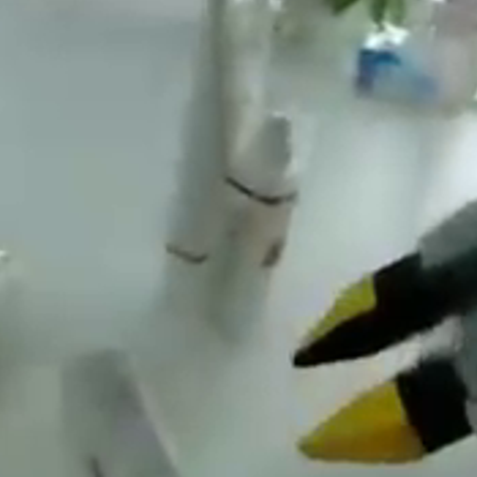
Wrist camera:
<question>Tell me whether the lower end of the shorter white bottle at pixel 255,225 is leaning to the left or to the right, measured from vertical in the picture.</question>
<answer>Left</answer>
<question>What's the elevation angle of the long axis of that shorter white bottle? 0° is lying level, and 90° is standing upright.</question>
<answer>87°</answer>
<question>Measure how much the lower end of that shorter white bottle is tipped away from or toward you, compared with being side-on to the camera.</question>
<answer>Away by 27°</answer>
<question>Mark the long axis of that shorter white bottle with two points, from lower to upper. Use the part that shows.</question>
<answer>230,336 and 274,113</answer>
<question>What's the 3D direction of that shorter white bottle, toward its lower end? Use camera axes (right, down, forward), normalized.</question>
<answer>x=-0.17, y=0.87, z=0.46</answer>
